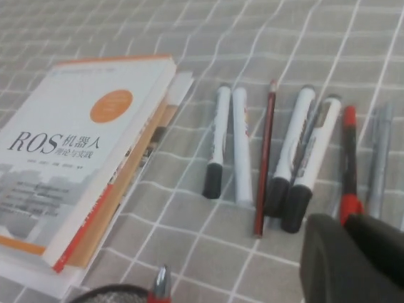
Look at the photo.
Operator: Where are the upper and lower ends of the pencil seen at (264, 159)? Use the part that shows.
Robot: (273, 80) and (256, 236)
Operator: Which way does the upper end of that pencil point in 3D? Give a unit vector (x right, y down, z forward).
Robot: (0.17, -0.75, 0.64)
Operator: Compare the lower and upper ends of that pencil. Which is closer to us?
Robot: lower
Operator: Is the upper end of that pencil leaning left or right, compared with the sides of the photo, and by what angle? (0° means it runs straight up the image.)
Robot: 6° right
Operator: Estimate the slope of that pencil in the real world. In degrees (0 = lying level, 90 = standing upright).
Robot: 0°
